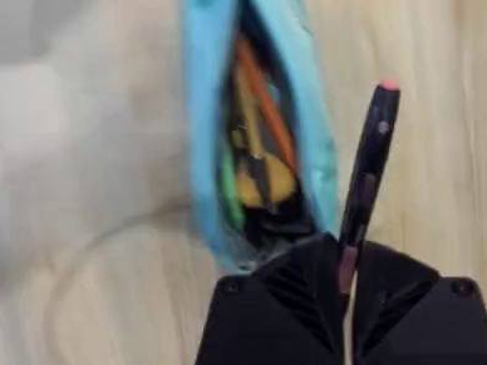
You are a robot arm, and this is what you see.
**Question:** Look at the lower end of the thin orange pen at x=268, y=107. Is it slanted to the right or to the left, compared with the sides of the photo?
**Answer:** Right

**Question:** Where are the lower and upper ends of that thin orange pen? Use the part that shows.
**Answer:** x=297, y=171 and x=237, y=37

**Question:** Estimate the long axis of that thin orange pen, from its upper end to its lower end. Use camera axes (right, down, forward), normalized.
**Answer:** x=0.41, y=0.91, z=-0.05

